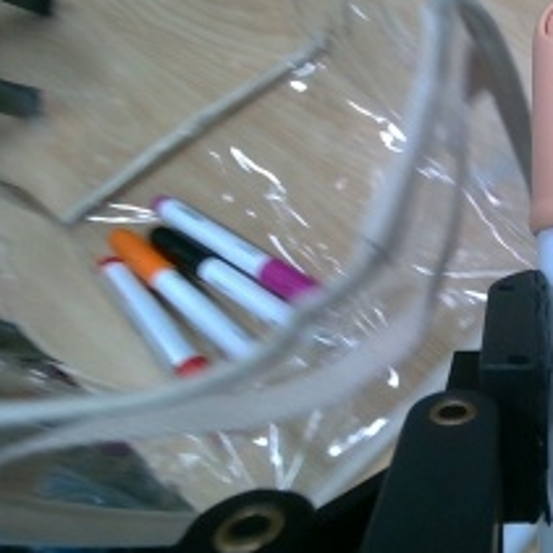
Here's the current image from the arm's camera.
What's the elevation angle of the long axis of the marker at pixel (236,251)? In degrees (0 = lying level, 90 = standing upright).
1°
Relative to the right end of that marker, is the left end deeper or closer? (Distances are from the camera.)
deeper
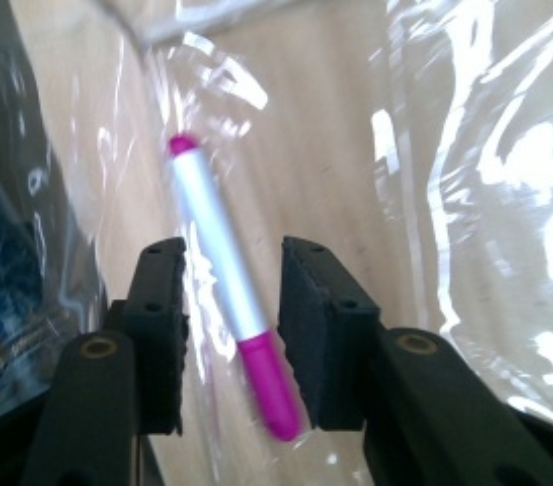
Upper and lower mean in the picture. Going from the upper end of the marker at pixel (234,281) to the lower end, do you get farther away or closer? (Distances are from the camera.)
farther away
